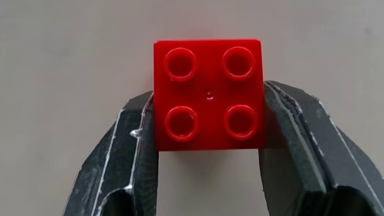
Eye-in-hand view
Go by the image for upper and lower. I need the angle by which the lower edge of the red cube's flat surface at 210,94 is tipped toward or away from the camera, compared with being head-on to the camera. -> 0°
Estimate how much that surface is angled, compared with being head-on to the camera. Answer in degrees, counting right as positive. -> 5
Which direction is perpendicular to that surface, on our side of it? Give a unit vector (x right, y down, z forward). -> (0.03, 0.04, -1.00)
